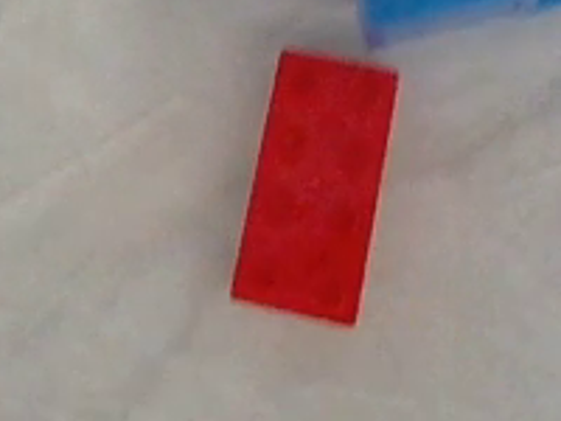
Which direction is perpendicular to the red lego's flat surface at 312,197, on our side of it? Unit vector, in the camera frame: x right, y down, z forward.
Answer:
x=-0.05, y=-0.01, z=-1.00
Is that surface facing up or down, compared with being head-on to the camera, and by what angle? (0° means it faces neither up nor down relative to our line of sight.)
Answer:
1° up
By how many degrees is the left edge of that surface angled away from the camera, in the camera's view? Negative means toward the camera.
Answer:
1
